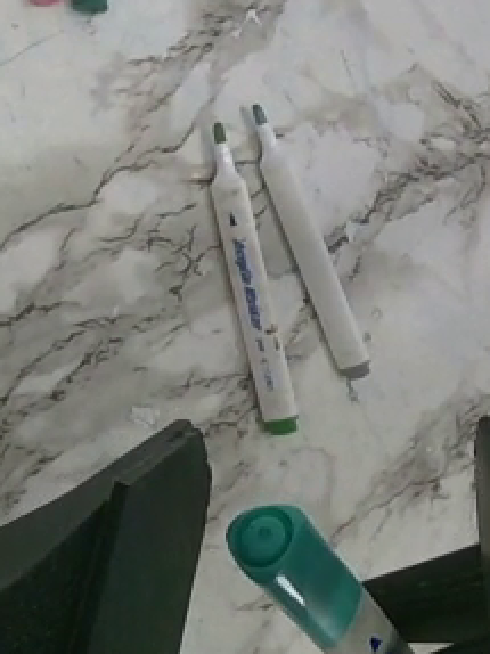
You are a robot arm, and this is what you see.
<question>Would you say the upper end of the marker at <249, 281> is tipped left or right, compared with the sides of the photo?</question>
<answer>left</answer>
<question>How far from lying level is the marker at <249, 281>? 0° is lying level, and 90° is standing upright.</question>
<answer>0 degrees</answer>
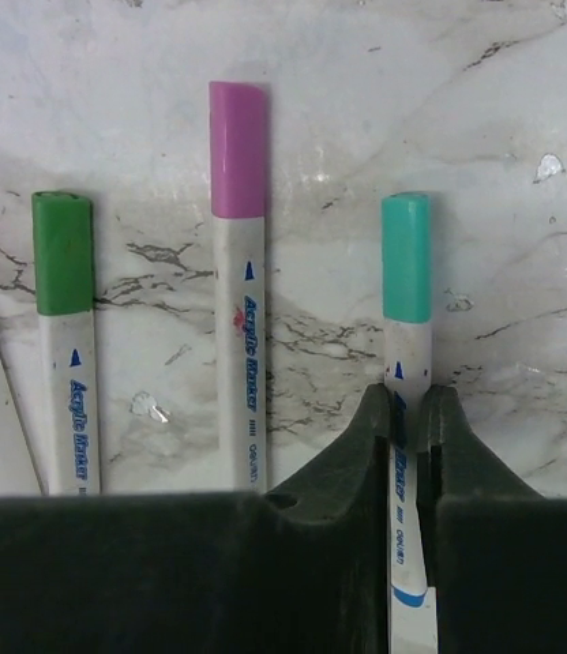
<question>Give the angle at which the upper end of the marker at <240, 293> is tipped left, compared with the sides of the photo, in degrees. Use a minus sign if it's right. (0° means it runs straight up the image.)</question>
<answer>1</answer>
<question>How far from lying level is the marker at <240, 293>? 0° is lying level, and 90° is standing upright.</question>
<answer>0 degrees</answer>
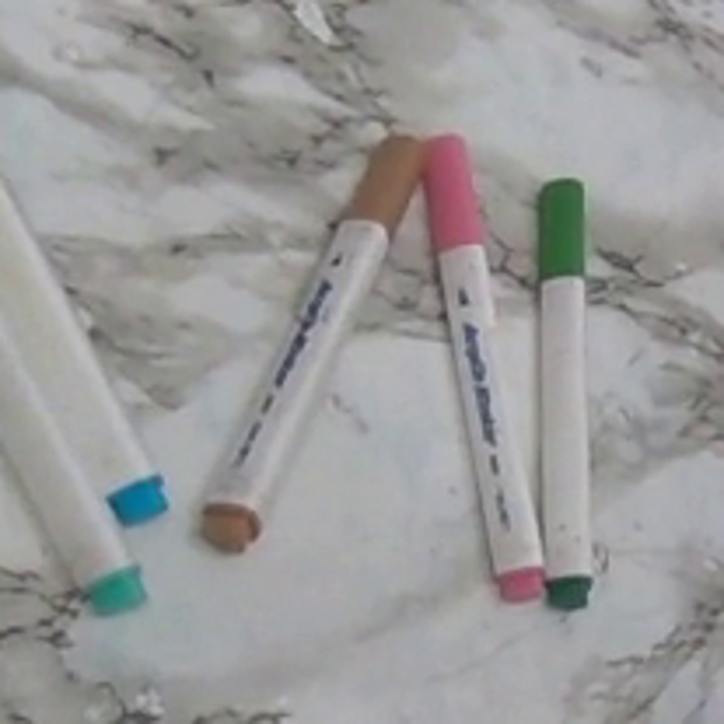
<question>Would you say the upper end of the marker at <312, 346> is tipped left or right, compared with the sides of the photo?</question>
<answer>right</answer>
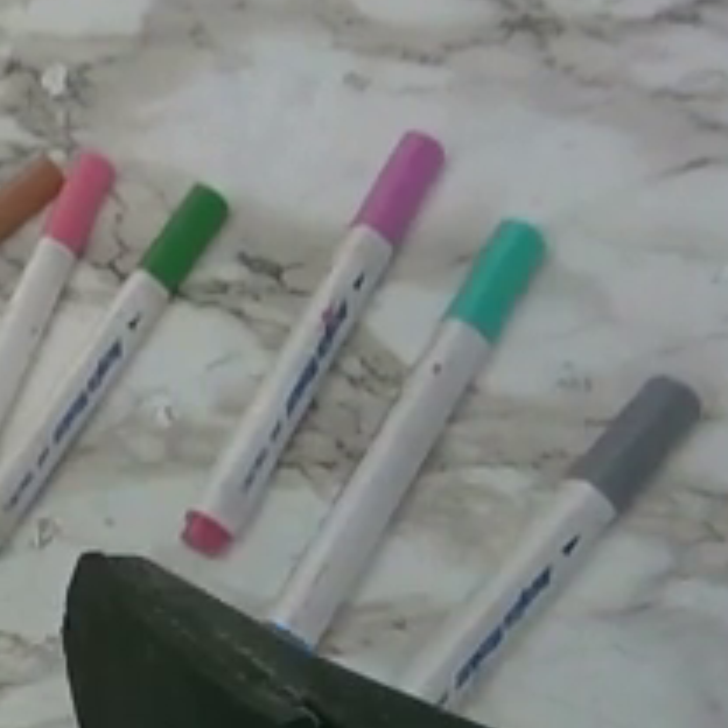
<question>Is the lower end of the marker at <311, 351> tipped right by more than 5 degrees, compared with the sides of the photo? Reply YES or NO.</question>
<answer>NO</answer>
